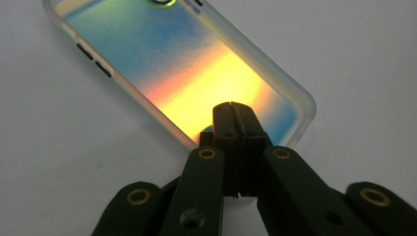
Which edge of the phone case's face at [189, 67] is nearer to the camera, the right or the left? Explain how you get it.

Normal (right, down, forward): [0.23, -0.34, -0.91]
Result: Left.

